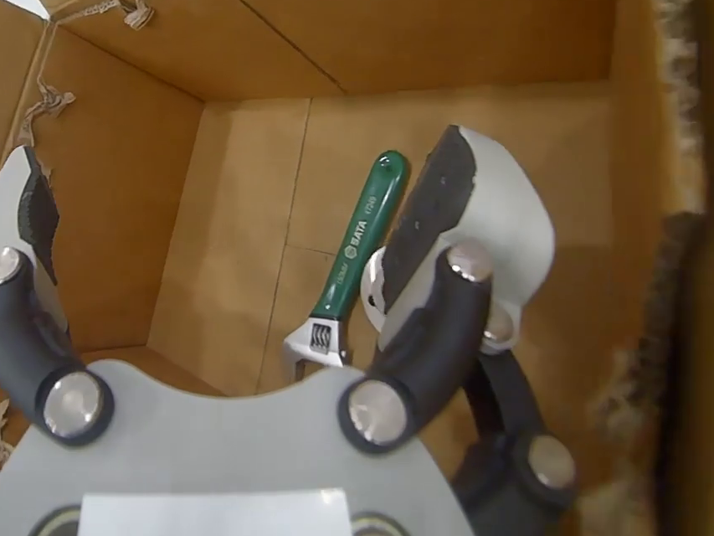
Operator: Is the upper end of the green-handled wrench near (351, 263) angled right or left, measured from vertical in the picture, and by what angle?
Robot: Right by 22 degrees
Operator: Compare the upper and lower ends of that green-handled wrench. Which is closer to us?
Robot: Upper
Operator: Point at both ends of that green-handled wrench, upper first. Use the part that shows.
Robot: (395, 151) and (302, 384)
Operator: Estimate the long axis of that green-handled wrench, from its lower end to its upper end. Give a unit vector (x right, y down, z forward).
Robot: x=0.39, y=-0.90, z=-0.18
